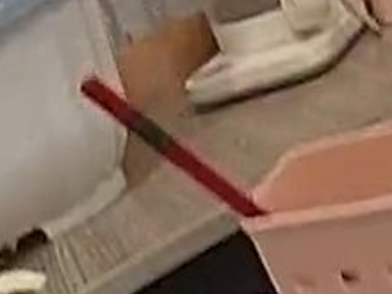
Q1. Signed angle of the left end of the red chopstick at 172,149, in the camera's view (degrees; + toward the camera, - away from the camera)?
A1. 18

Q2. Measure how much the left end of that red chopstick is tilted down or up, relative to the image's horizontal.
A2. 38 degrees up.

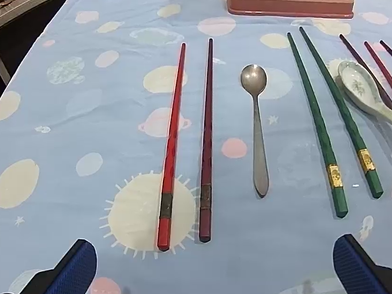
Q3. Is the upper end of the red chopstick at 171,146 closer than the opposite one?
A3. No.

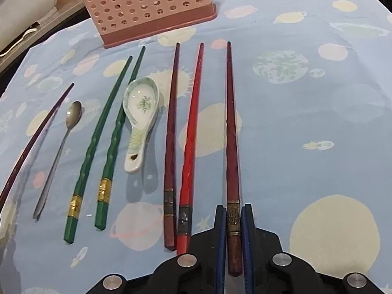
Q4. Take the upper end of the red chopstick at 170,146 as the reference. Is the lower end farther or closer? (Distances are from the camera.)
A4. Closer.

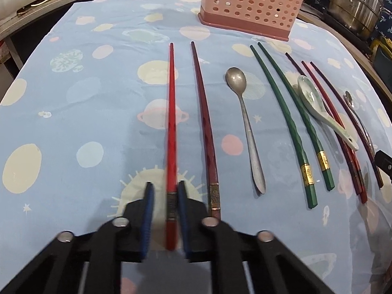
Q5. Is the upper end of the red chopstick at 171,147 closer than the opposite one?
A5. No.

